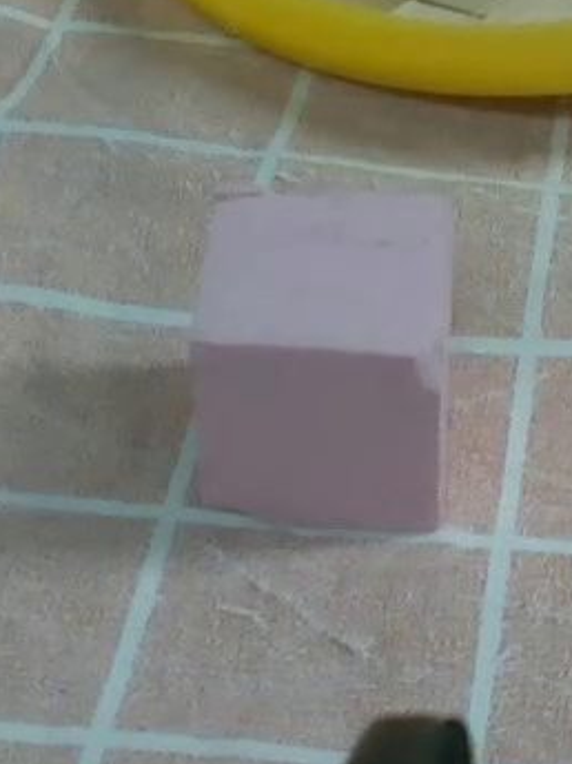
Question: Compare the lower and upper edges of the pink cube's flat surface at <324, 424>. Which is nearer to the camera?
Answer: Upper

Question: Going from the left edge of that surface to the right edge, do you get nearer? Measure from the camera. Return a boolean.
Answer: True

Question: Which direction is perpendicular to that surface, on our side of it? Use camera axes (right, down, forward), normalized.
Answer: [-0.16, 0.69, -0.71]

